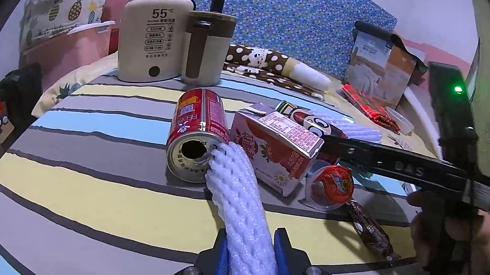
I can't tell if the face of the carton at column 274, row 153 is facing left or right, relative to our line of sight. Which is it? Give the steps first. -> Normal (right, down, forward): [-0.55, 0.33, -0.76]
Result: Left
